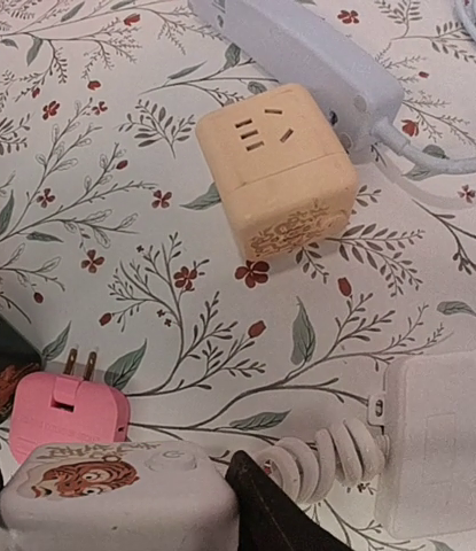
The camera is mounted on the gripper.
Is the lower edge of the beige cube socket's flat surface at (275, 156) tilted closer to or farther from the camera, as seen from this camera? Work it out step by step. Normal (right, down, forward): (-0.12, -0.25, -0.96)
Result: Closer to the camera.
